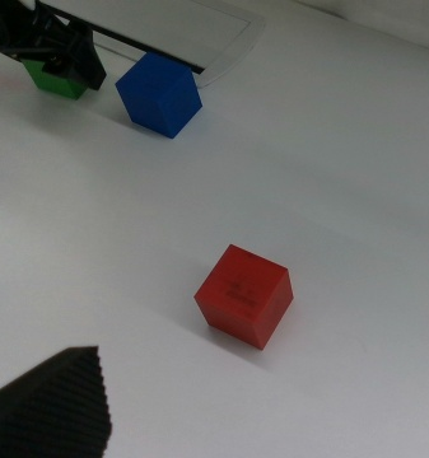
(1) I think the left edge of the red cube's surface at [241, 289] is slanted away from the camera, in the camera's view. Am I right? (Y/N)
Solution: Y
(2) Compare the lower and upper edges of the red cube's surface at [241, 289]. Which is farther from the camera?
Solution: The upper edge.
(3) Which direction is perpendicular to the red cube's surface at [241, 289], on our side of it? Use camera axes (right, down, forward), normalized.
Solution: x=-0.23, y=-0.42, z=-0.88
